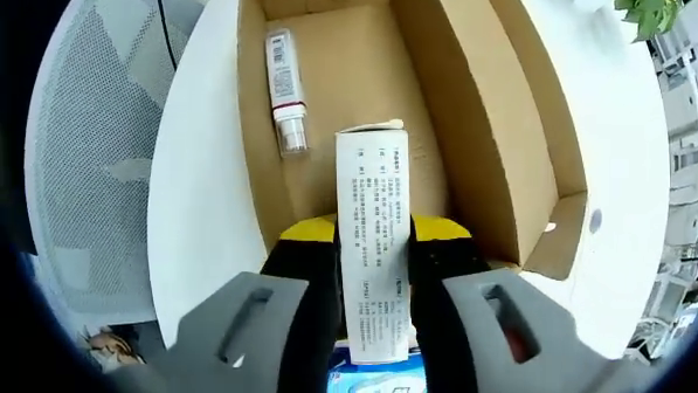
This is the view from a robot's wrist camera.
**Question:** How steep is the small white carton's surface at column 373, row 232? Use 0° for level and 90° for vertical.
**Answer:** 4 deg

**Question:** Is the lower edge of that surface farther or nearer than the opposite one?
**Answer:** Farther

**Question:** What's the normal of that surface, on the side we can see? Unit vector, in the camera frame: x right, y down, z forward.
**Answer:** [-0.03, 0.11, -0.99]

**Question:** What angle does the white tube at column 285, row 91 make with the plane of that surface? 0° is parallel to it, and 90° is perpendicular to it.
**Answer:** 1 deg

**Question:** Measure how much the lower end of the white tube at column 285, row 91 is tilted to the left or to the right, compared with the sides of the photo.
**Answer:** 8 deg right

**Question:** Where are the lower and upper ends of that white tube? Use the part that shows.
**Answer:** column 296, row 152 and column 279, row 29

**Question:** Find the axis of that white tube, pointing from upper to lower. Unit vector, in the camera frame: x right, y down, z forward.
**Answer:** [0.23, 0.97, 0.12]

